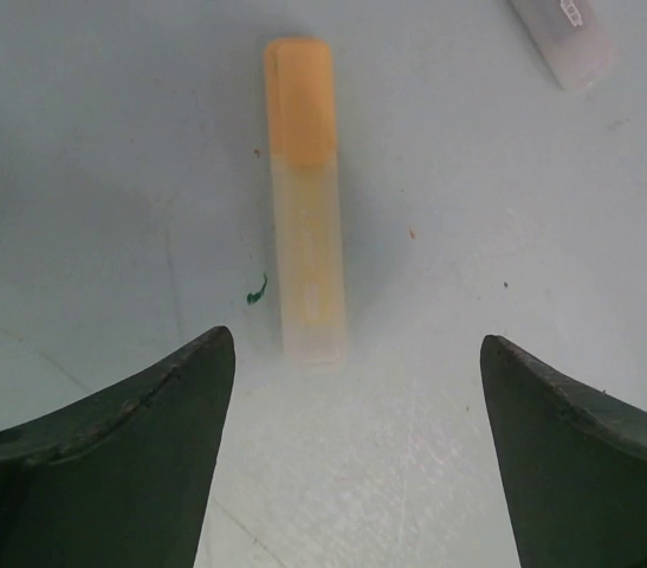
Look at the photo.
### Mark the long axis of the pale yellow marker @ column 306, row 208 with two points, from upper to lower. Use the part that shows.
column 298, row 38 and column 313, row 364

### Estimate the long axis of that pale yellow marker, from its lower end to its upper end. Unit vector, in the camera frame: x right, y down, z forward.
[-0.04, -0.99, -0.14]

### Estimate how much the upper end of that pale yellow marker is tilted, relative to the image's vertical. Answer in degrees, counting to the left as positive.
3

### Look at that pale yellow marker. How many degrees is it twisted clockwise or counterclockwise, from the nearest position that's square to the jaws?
2 deg counterclockwise

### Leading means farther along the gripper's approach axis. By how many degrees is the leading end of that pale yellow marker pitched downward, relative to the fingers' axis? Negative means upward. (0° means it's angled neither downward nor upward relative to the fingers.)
-48

